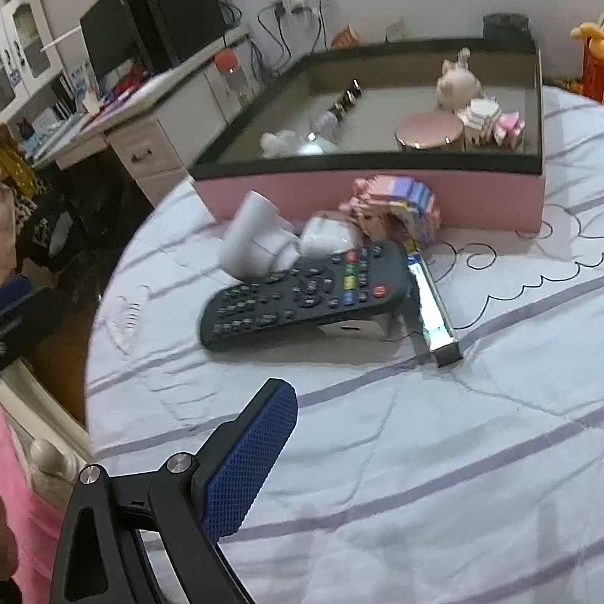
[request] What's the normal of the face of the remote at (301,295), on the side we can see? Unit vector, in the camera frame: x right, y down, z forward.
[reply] (-0.54, -0.49, -0.68)
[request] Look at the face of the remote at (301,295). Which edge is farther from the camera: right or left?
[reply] the left edge
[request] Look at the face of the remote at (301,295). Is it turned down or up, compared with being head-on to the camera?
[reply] up
